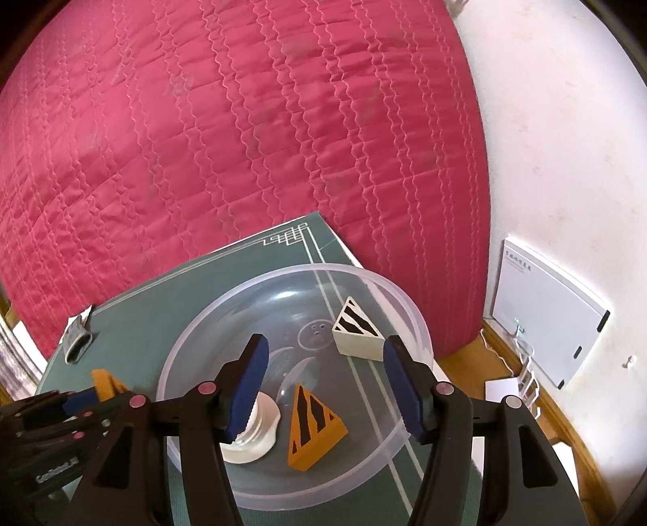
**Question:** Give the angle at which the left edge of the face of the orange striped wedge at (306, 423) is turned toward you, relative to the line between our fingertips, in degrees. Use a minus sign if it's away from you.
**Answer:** -14

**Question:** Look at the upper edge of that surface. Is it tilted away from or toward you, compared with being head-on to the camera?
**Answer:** away

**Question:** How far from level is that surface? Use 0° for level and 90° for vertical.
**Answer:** 2°

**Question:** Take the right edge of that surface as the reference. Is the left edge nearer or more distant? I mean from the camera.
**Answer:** more distant

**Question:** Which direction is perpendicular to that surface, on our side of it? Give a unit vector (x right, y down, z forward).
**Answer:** [-0.25, -0.81, -0.54]

